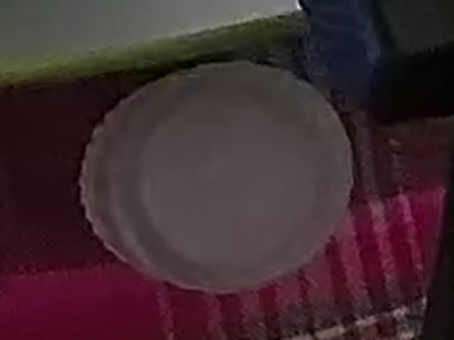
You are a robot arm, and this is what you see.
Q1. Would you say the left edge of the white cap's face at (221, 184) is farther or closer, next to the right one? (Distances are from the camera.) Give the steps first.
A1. Normal (right, down, forward): [0.26, 0.05, -0.96]
Result: closer

